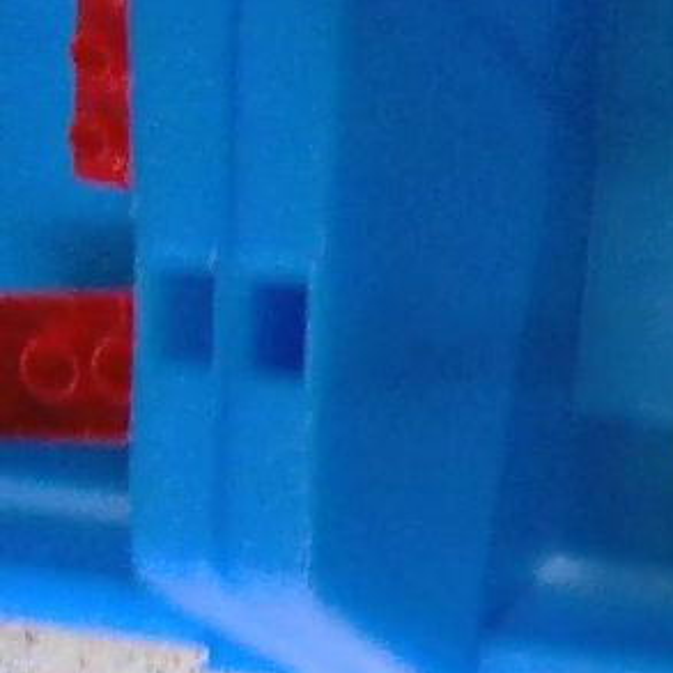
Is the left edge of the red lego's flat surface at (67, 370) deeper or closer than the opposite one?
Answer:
Deeper.
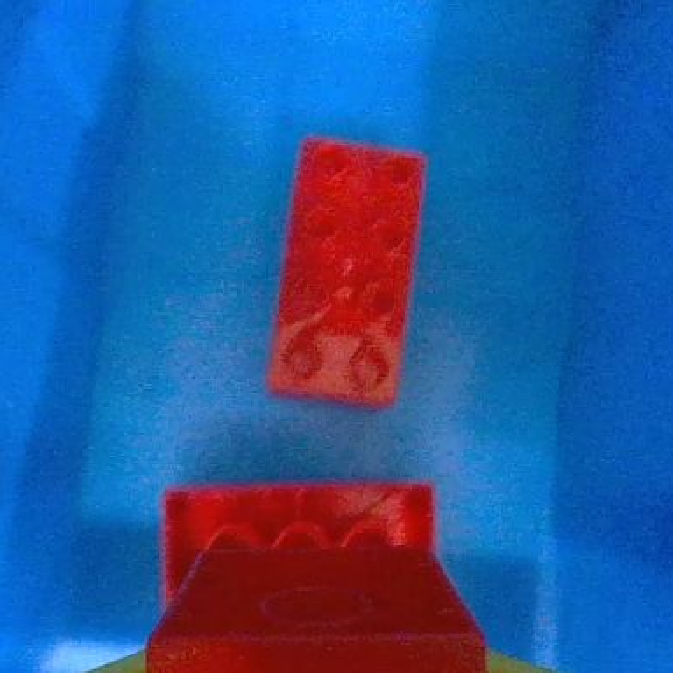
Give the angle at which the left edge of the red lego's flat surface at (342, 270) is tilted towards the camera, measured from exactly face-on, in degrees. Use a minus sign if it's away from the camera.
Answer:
5
